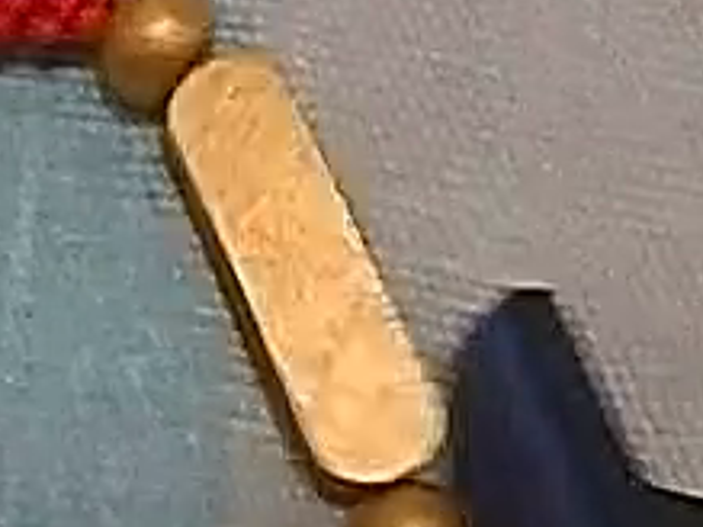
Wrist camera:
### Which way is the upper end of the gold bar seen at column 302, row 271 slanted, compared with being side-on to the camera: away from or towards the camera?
Away.

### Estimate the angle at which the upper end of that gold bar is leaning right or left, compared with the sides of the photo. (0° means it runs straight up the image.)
23° left.

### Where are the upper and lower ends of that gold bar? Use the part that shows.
column 211, row 56 and column 393, row 486

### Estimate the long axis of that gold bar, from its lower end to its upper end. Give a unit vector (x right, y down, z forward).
x=-0.38, y=-0.88, z=0.29

